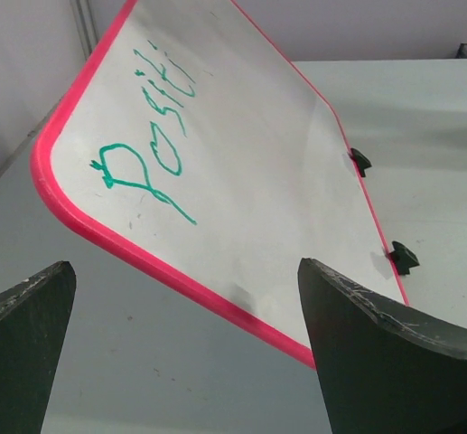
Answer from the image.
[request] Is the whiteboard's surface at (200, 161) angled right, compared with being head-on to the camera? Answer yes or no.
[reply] yes
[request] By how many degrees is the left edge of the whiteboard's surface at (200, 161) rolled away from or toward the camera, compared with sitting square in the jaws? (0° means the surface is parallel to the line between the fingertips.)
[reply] 42 degrees toward the camera
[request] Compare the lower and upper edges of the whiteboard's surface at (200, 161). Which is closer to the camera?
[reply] the lower edge
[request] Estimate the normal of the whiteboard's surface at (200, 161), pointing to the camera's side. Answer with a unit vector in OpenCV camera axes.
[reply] (0.72, -0.50, -0.48)
